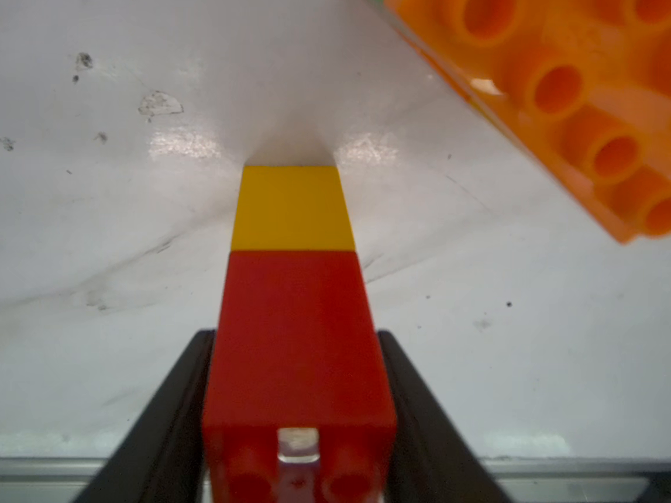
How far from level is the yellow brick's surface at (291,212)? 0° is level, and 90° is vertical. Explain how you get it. Normal (right, down, forward): x=0.07, y=-0.77, z=-0.63
Up: x=0.12, y=0.64, z=-0.76
Result: 89°
